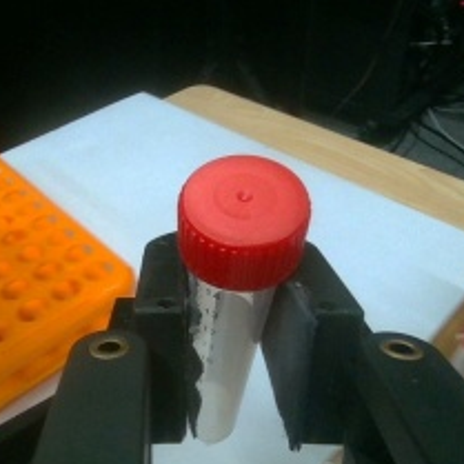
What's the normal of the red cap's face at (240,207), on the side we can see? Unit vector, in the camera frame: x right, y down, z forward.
x=0.09, y=-0.58, z=-0.81
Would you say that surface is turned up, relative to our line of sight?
yes
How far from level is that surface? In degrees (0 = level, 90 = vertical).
16 deg
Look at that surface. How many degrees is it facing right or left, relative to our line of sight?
right by 8 deg
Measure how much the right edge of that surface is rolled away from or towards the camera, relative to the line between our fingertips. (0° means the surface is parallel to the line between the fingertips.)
0 deg
